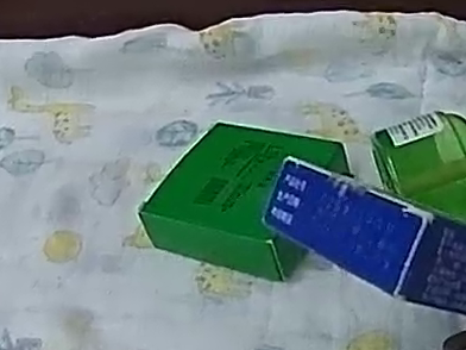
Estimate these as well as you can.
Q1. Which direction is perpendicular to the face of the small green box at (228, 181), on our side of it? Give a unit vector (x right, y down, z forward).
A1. x=-0.21, y=-0.77, z=-0.60

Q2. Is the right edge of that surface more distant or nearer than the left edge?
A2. nearer

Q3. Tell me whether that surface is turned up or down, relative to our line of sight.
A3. up

